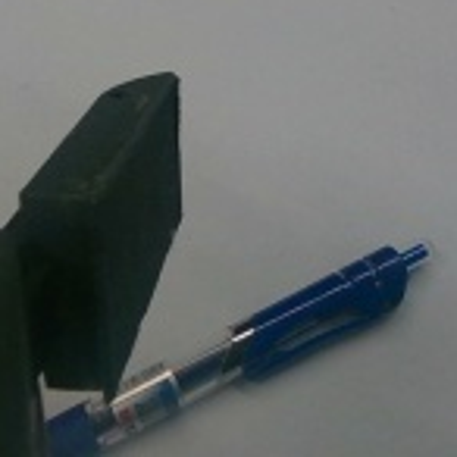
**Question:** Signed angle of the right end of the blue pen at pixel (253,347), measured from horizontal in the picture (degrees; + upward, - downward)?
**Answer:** 28

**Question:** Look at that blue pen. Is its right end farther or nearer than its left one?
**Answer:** farther

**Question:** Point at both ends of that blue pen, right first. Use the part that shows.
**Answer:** (430,254) and (51,453)

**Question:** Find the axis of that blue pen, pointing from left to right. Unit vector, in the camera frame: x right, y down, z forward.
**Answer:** x=0.90, y=-0.39, z=0.19

